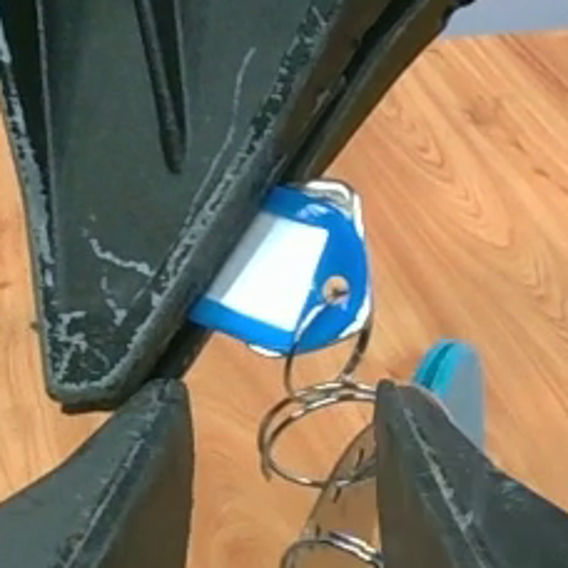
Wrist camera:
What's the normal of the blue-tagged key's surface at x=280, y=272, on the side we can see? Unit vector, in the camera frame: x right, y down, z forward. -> (-0.28, -0.15, -0.95)
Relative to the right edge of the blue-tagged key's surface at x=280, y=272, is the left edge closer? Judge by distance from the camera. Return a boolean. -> False
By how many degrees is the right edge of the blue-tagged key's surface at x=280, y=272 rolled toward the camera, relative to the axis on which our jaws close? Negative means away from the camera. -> 15
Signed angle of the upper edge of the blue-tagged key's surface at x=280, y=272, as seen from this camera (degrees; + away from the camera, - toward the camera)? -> 10
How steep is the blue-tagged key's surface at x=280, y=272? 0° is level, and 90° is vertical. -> 45 deg.
